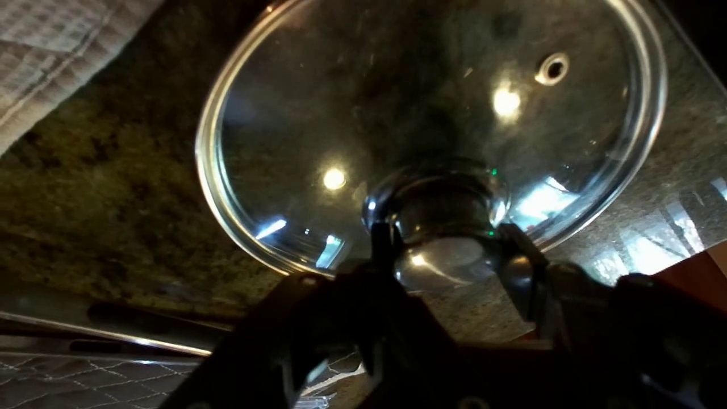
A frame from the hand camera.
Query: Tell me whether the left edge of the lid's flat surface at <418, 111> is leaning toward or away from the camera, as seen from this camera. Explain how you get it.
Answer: Normal (right, down, forward): [0.08, 0.74, -0.66]
Result: toward
